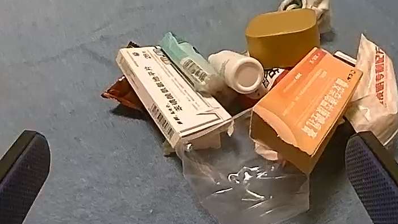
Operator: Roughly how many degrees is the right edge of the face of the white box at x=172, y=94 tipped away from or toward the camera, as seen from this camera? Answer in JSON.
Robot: {"direction": "away", "degrees": 12}
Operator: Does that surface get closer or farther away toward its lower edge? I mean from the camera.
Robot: Closer.
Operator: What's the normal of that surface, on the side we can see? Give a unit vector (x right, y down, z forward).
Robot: (0.20, -0.68, -0.71)
